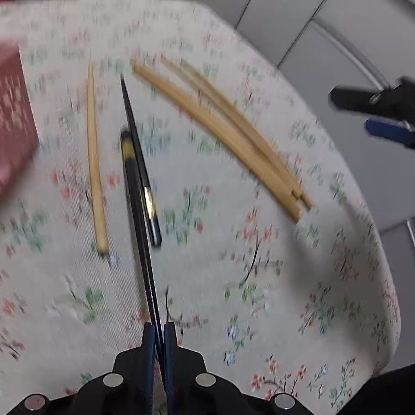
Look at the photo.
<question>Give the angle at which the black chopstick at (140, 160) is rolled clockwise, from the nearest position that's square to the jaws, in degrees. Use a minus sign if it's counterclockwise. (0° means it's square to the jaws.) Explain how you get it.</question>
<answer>Ends: upper (120, 75); lower (159, 247)
Axis, lower to upper (right, down, forward): [-0.26, -0.87, 0.41]
Fingers: [-0.20, -0.02, 0.98]
Result: -13</answer>
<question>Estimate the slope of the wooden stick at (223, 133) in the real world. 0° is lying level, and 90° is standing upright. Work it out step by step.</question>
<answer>Ends: right (302, 217); left (131, 64)
Axis, left to right (right, down, forward): [0.67, 0.73, -0.15]
Up: [0.35, -0.46, -0.82]
Result: 1°.</answer>
